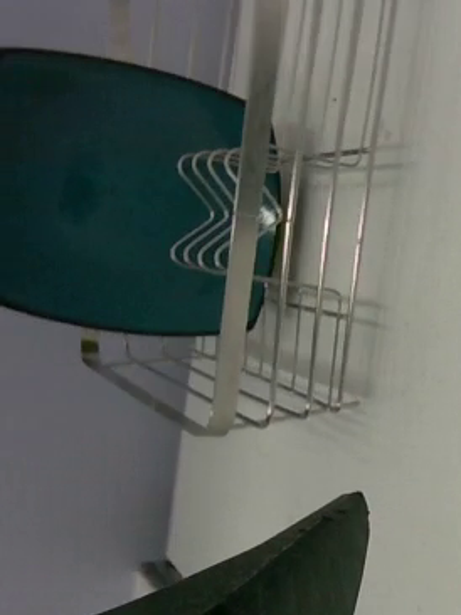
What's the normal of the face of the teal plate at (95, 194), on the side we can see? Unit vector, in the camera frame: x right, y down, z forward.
(0.15, 0.11, -0.98)
